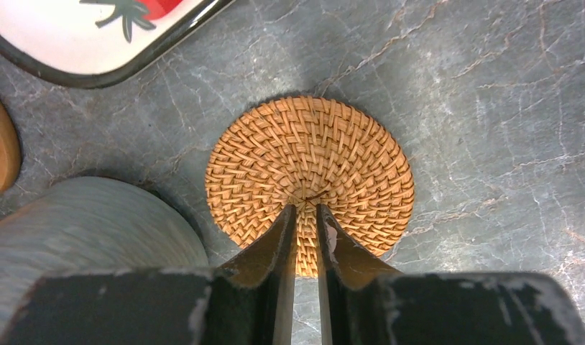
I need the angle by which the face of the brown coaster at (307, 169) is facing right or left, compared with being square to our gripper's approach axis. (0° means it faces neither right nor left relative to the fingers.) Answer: left by 6 deg
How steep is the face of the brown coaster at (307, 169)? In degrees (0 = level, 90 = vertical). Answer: 1 deg
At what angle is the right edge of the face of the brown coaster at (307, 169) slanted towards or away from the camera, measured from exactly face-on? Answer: towards by 6 deg
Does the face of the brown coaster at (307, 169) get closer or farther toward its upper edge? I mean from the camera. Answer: closer
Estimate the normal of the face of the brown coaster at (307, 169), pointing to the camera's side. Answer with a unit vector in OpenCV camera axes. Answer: x=-0.13, y=0.45, z=-0.88
